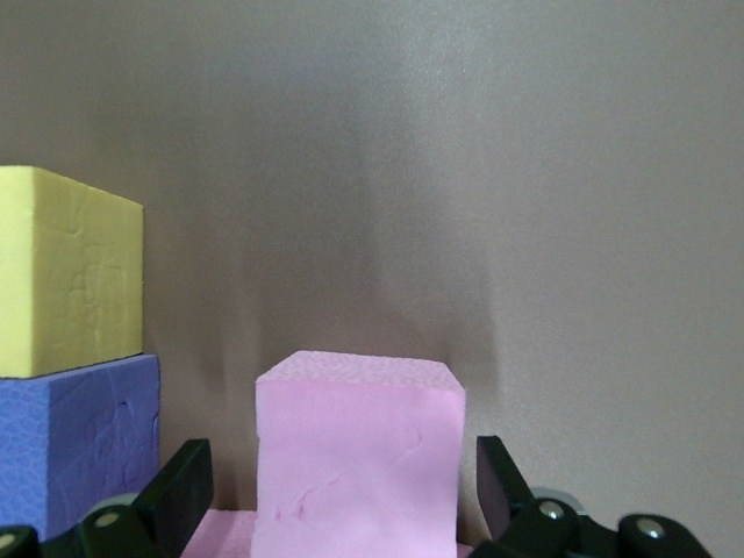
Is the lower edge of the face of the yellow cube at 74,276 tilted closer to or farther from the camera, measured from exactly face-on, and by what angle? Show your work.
Normal (right, down, forward): x=1.00, y=-0.03, z=-0.02
Result: closer by 3°
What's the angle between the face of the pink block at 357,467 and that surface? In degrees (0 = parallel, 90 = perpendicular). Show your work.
Normal (right, down, forward): x=-0.04, y=-0.03, z=-1.00
Other normal: x=1.00, y=-0.03, z=-0.02
Result: 89°
